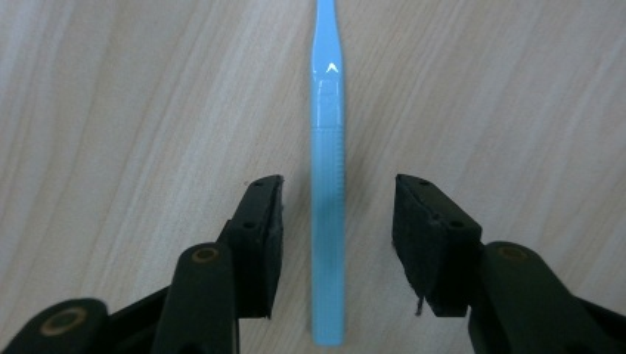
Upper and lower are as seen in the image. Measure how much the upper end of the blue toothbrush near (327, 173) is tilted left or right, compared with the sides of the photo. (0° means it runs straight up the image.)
left by 1 degree

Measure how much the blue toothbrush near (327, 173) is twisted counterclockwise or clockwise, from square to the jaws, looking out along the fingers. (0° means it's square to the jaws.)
counterclockwise by 1 degree

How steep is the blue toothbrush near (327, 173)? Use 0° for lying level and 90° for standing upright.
1 degree

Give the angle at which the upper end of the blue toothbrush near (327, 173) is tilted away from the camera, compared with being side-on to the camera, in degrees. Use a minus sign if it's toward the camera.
-7

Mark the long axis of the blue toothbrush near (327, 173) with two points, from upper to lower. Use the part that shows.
(325, 0) and (329, 345)

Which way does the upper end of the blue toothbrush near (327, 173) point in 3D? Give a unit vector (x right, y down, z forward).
(-0.02, -1.00, -0.10)

